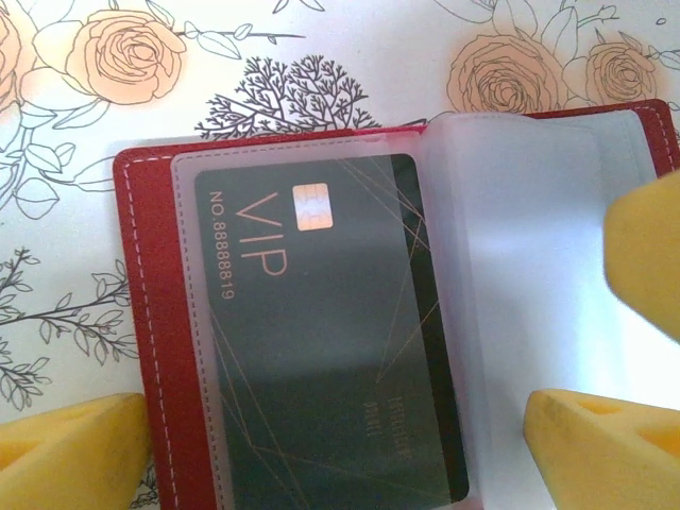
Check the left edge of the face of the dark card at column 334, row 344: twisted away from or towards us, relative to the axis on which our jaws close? towards
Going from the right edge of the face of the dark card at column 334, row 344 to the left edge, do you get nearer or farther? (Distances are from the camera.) nearer
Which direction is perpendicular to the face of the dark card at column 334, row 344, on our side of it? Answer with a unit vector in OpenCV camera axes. [0.16, -0.11, -0.98]
